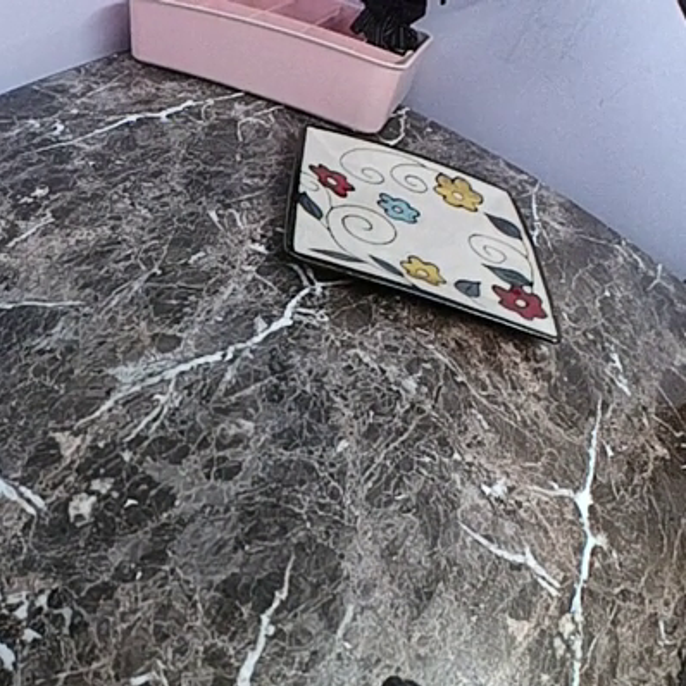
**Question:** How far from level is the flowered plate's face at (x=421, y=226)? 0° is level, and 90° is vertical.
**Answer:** 0°.

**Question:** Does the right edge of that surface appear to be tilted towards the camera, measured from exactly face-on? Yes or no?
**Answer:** No.

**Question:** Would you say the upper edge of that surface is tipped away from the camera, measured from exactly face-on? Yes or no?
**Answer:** Yes.

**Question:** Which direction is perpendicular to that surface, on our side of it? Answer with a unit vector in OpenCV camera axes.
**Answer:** (0.32, -0.67, -0.67)

